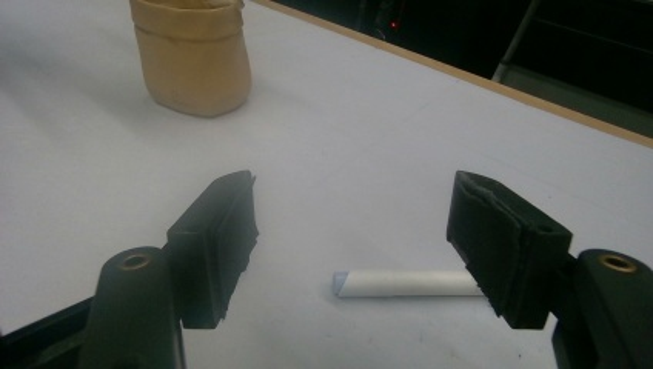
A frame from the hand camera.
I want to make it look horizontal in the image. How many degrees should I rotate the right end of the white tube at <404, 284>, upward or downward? 0 degrees
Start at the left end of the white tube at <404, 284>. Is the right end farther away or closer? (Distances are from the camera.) Farther away
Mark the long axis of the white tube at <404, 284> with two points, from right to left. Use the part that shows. <481, 283> and <333, 285>
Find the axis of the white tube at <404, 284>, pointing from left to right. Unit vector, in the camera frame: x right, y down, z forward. x=0.98, y=0.05, z=0.18
